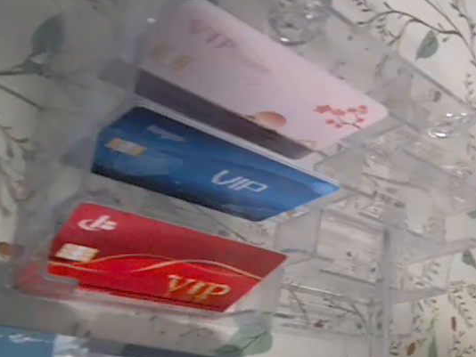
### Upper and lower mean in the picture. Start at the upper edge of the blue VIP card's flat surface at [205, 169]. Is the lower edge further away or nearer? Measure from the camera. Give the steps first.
Normal (right, down, forward): [-0.02, 0.90, -0.43]
Result: Further away.

